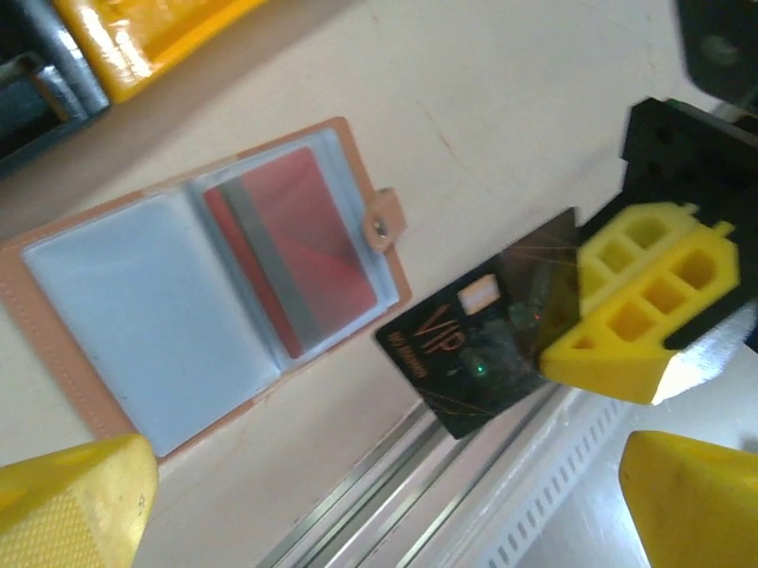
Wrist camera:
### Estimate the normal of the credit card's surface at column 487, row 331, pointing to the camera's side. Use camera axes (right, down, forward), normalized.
(0.40, 0.63, -0.67)

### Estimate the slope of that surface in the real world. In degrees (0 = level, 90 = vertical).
35 degrees.

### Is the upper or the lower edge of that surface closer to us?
The upper edge.

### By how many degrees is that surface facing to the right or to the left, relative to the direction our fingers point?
To the right by 24 degrees.

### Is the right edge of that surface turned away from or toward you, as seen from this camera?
Away from me.

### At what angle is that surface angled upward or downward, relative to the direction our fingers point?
Downward by 18 degrees.

